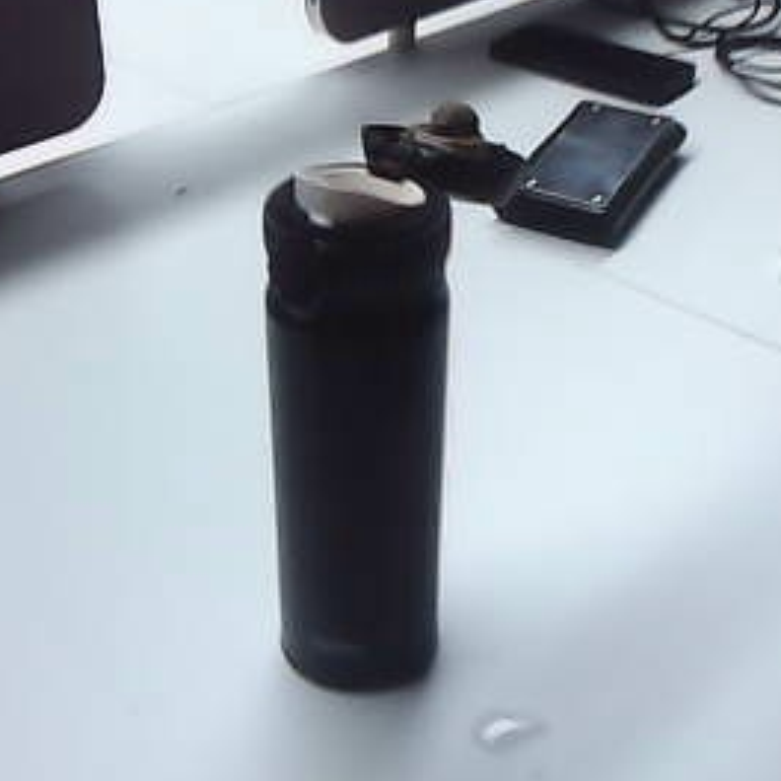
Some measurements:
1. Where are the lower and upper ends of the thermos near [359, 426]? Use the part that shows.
[360, 691] and [356, 161]
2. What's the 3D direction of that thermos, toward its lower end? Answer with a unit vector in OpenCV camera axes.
(-0.01, 0.80, 0.60)
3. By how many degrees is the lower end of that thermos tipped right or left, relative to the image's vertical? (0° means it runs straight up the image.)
0 degrees
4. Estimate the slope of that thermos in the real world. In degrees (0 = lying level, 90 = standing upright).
88 degrees
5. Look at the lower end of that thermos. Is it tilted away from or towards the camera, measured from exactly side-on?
away
